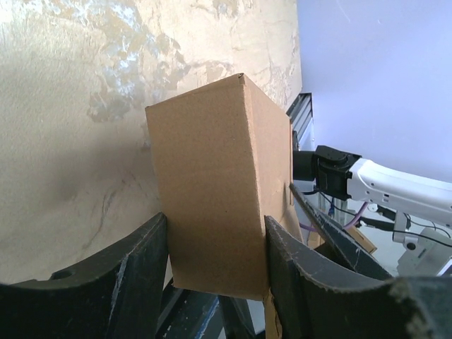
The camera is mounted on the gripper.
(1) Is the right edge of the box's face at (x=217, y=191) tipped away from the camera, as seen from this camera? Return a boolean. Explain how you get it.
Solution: Normal (right, down, forward): x=-0.35, y=0.13, z=-0.93
Result: false
